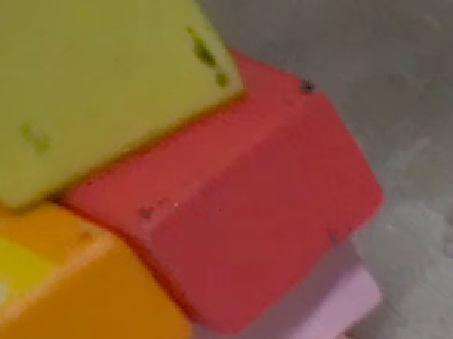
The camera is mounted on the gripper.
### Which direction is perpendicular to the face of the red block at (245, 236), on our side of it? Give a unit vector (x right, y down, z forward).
[0.56, 0.25, -0.79]

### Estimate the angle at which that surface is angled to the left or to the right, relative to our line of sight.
36 deg right

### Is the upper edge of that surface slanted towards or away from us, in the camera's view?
Towards

